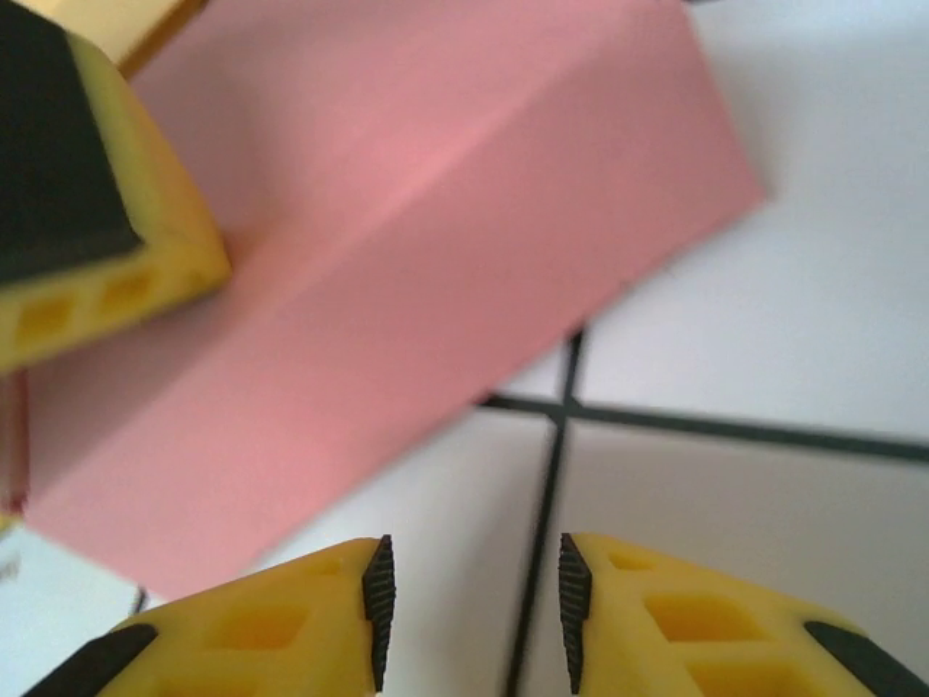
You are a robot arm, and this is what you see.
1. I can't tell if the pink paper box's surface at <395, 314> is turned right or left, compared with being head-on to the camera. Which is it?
right
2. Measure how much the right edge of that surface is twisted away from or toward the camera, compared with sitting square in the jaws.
13 degrees away
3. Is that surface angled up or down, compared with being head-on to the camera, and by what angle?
32 degrees down
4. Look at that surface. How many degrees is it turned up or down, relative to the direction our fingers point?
10 degrees down
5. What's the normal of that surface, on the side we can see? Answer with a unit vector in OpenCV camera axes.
x=0.22, y=0.57, z=-0.79
